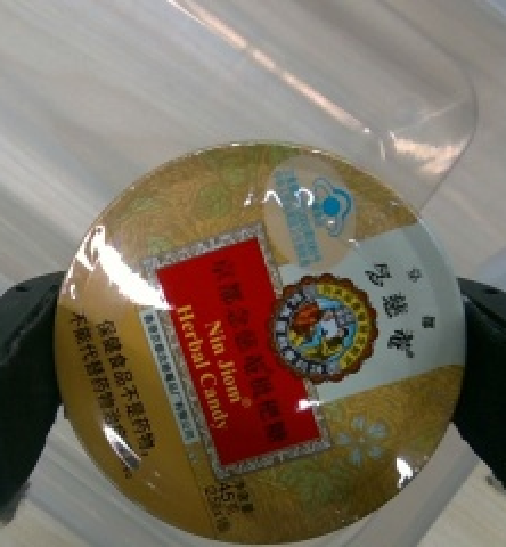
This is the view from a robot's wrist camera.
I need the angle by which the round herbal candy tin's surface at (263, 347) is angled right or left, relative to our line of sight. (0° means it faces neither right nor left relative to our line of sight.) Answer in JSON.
{"direction": "right", "degrees": 6}
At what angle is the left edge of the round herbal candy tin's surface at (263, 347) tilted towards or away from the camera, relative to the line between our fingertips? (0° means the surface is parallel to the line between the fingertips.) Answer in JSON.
{"direction": "away", "degrees": 1}
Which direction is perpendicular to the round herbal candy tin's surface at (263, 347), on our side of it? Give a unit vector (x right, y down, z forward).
(0.08, 0.01, -1.00)
